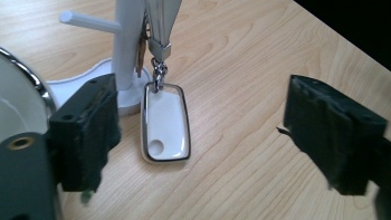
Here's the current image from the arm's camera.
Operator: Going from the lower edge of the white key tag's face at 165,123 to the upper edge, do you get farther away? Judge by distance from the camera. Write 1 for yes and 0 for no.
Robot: 1
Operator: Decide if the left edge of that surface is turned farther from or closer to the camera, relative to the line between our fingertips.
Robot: Closer to the camera
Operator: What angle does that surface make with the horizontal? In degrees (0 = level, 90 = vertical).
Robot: 8°
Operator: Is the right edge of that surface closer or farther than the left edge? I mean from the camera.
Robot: Farther
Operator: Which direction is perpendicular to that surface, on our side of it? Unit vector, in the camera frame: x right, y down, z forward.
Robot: (0.32, -0.40, -0.86)
